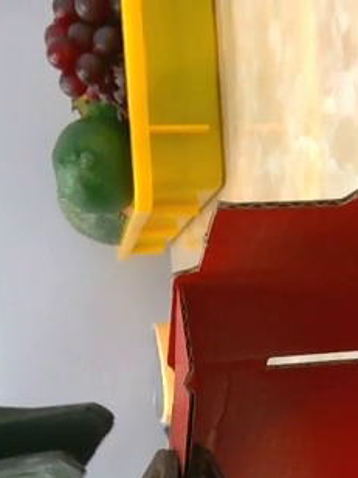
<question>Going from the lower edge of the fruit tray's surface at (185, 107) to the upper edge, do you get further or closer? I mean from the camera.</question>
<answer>further</answer>
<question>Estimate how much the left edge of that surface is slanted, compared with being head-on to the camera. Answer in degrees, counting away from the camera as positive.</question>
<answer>-23</answer>
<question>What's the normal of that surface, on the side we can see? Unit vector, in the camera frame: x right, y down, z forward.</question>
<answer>x=0.36, y=-0.13, z=-0.93</answer>
